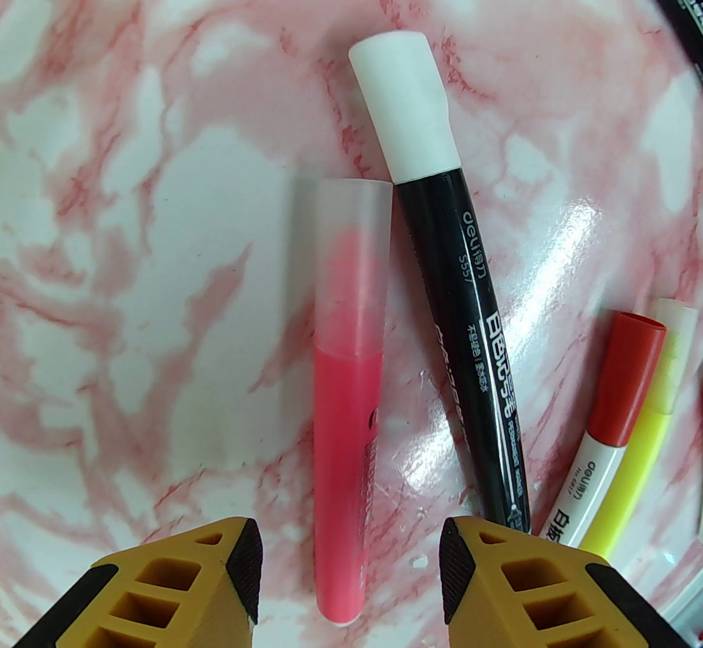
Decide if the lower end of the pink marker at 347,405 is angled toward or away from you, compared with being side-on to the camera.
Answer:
away
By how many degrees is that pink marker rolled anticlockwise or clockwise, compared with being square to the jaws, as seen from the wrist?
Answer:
2 deg clockwise
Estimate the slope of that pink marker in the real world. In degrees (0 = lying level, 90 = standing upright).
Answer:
3 deg
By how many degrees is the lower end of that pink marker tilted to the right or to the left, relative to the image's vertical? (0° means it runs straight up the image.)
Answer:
3 deg left
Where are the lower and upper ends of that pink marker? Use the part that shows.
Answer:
337,624 and 357,179
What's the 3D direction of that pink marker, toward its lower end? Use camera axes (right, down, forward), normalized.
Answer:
(-0.04, 0.97, 0.24)
